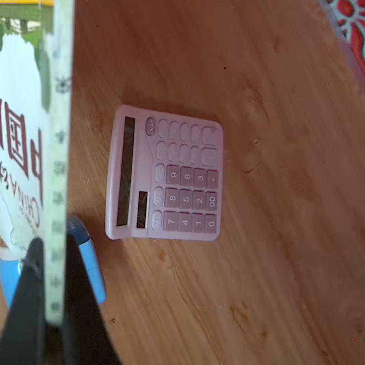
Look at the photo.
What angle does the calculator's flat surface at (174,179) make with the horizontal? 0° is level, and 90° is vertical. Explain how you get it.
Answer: Normal (right, down, forward): (0.62, 0.12, -0.78)
Up: (0.51, 0.13, -0.85)
Result: 8°
